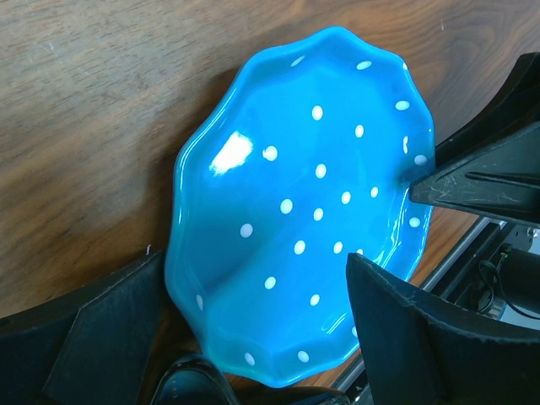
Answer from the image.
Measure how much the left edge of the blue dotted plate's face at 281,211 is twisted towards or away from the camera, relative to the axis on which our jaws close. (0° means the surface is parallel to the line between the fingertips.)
towards the camera by 35 degrees
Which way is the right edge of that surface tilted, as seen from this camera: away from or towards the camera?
away from the camera
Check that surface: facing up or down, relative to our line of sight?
down
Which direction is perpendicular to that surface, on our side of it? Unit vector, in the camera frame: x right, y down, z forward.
[0.57, 0.21, -0.79]
